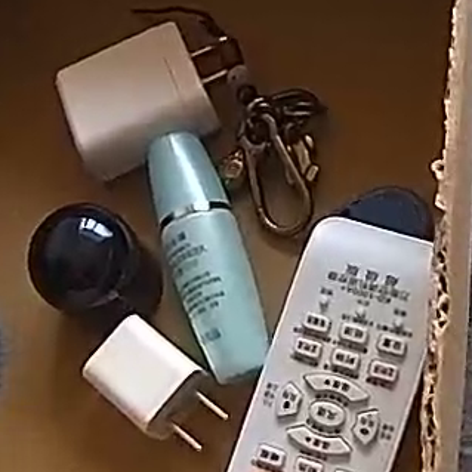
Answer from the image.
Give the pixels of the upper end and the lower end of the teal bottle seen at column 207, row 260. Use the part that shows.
column 169, row 135 and column 249, row 383
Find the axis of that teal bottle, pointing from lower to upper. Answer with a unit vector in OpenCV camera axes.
(-0.29, -0.89, 0.36)
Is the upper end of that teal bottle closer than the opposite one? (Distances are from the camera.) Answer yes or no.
No.
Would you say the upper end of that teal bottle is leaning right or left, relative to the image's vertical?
Left.
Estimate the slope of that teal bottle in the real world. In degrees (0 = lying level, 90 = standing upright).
2 degrees.
